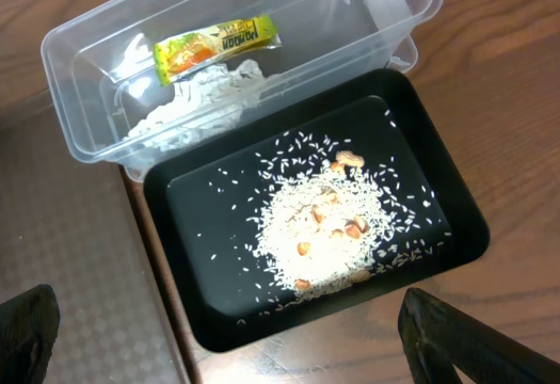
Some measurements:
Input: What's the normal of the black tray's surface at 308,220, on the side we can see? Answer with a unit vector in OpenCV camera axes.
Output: x=-0.01, y=-0.14, z=-0.99
